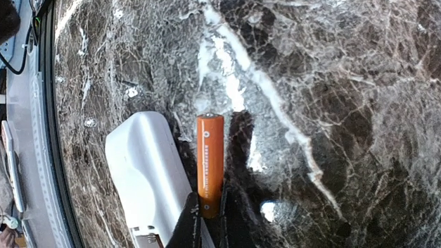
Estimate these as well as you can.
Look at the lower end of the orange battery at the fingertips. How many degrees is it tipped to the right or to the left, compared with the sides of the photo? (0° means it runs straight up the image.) Left by 1 degree.
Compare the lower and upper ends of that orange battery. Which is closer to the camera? Upper.
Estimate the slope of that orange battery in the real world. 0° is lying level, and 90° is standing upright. 4 degrees.
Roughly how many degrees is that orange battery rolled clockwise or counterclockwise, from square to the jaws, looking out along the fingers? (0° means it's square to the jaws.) CW by 1 degree.
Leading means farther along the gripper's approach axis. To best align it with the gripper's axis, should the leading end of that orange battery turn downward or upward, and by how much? Turn it down by 64 degrees.
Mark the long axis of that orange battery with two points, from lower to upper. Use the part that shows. <209, 218> and <210, 113>
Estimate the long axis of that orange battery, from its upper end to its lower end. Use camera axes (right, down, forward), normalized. (-0.01, 0.98, 0.18)
